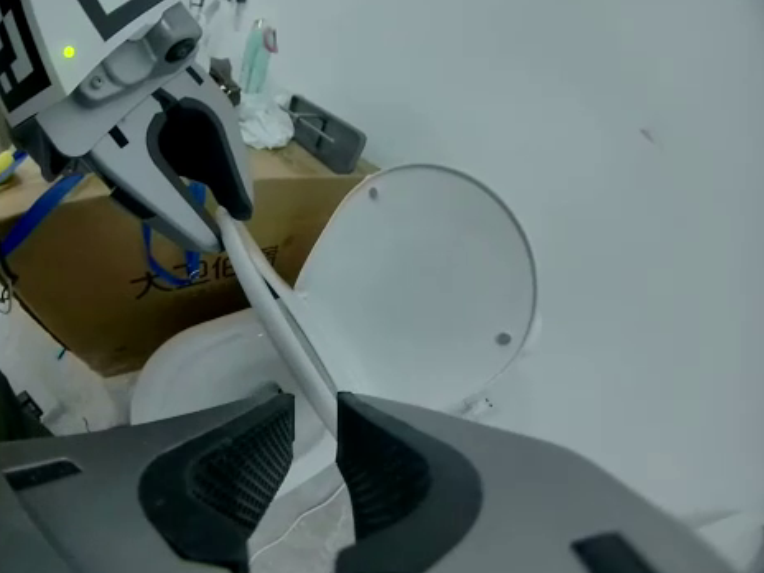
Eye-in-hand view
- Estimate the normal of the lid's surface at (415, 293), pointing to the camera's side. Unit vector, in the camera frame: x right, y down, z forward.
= x=-0.56, y=0.20, z=-0.81
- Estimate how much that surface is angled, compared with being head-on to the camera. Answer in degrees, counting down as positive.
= 14
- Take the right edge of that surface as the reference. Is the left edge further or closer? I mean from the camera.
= Further
